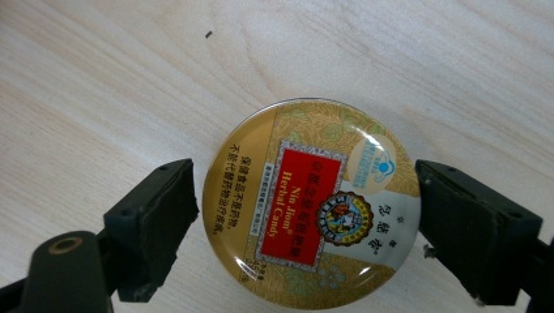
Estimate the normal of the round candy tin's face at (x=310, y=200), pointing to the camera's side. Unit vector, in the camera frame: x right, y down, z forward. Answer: (-0.03, 0.13, -0.99)
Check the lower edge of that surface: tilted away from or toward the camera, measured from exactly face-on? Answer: away
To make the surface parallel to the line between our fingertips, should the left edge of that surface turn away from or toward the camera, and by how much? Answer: turn it toward the camera by 2 degrees
